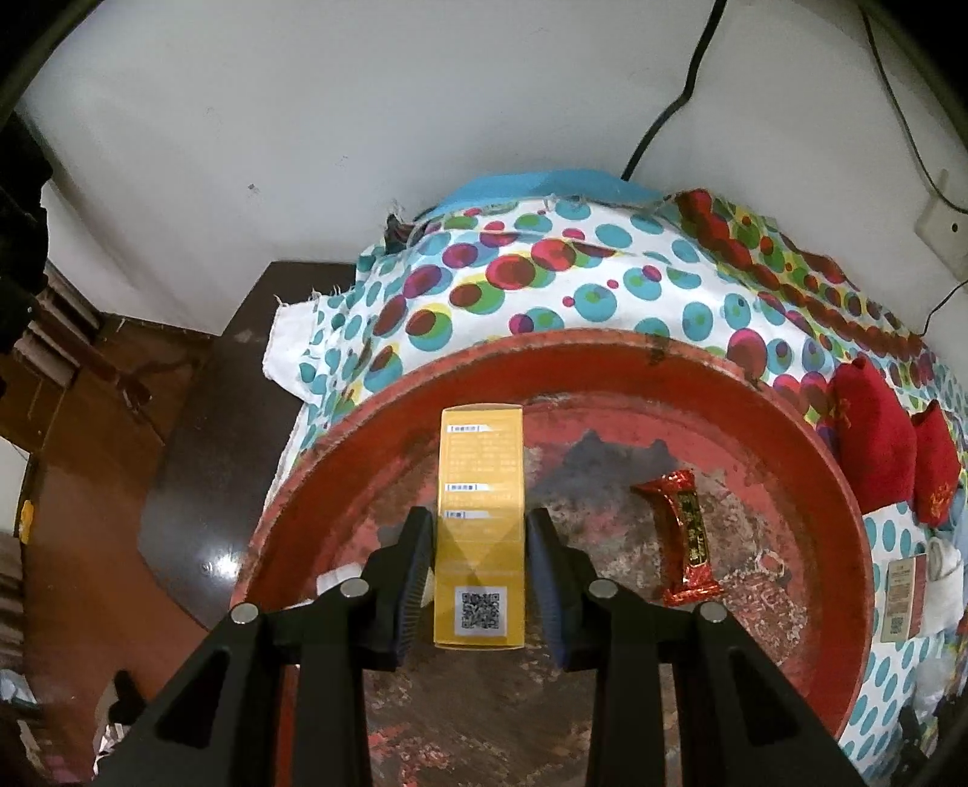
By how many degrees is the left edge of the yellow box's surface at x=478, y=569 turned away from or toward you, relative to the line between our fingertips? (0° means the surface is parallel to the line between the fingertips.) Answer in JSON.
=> {"direction": "away", "degrees": 5}
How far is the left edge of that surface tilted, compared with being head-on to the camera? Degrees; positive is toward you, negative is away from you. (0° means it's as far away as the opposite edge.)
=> -4
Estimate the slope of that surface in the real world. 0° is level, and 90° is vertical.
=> 2°
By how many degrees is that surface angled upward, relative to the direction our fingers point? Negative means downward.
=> 37
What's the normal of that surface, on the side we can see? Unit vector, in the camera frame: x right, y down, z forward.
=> [-0.06, -0.43, -0.90]
